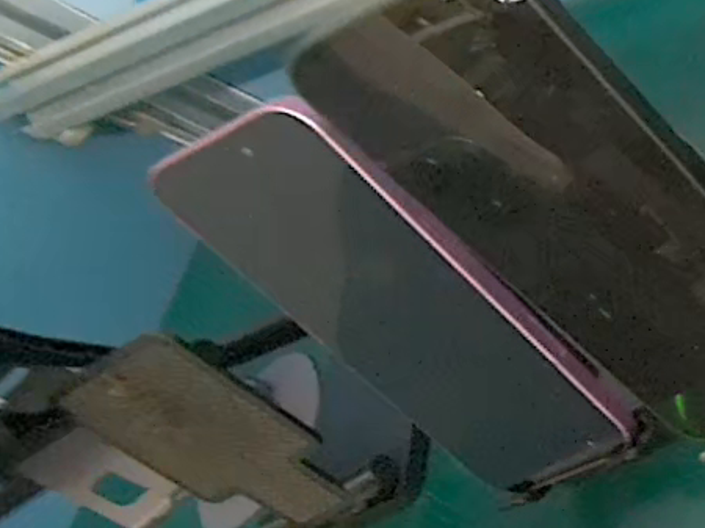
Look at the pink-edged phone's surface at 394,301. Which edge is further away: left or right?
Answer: The left edge.
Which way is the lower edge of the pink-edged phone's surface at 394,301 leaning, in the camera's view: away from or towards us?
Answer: Away from us.
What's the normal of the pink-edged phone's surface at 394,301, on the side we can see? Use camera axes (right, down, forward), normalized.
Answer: [-0.53, 0.58, -0.62]
